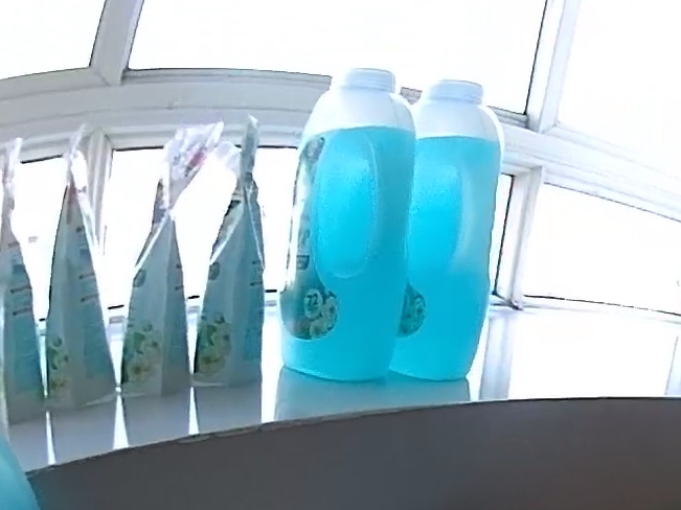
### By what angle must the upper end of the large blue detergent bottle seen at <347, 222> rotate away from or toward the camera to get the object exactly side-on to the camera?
turn it toward the camera by 8 degrees

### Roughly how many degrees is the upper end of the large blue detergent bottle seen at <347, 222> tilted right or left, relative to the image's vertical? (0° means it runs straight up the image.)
right by 6 degrees

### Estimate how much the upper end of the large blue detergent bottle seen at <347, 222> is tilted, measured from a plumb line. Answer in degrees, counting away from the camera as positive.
4

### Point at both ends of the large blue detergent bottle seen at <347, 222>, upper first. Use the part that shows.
<370, 68> and <335, 380>

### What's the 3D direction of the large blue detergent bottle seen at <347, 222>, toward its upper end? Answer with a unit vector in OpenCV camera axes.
[0.05, -1.00, 0.08]

